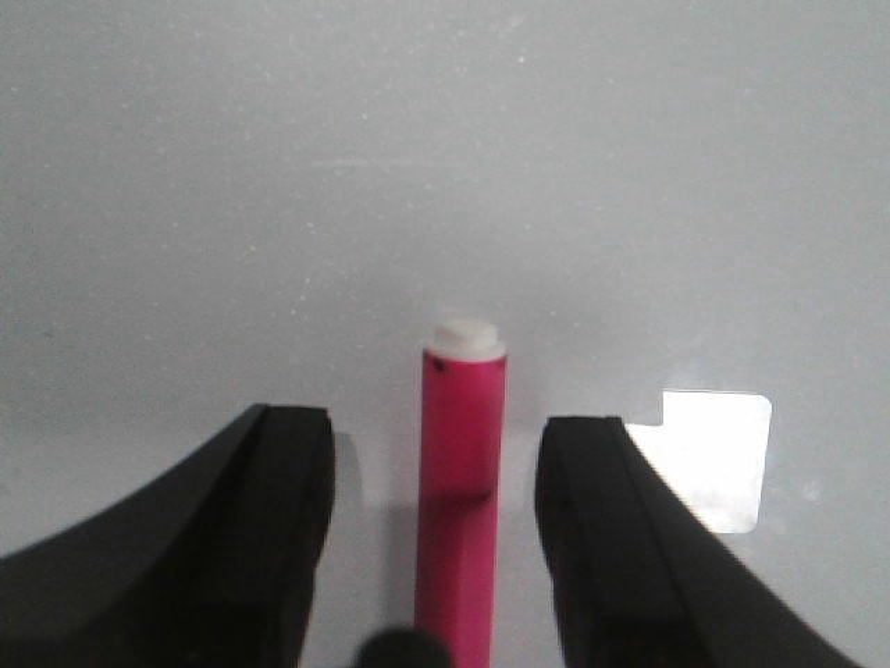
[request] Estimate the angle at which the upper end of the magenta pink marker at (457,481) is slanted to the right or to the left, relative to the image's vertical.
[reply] right by 1°
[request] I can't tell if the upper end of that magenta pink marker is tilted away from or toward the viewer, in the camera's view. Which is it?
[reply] toward
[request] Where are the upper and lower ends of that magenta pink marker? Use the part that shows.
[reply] (460,319) and (453,667)
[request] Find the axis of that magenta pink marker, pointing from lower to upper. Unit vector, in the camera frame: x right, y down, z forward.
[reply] (0.01, -0.98, -0.22)
